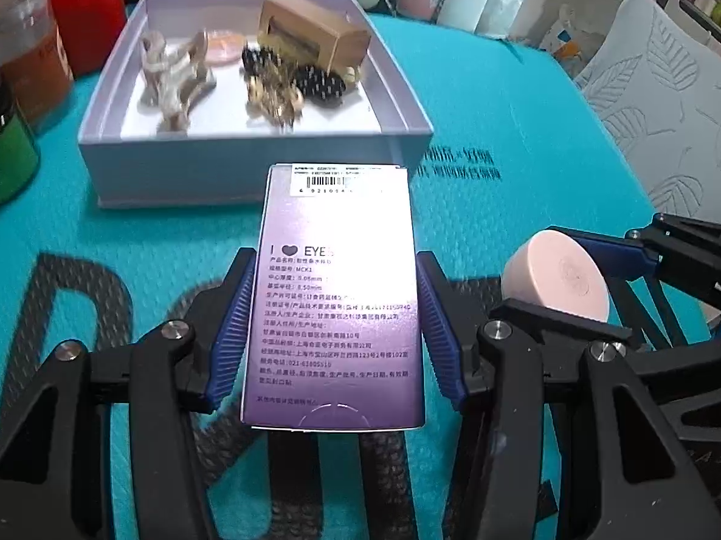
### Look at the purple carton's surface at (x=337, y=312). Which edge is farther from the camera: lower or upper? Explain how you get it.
Normal (right, down, forward): x=0.10, y=-0.33, z=-0.94
Result: upper

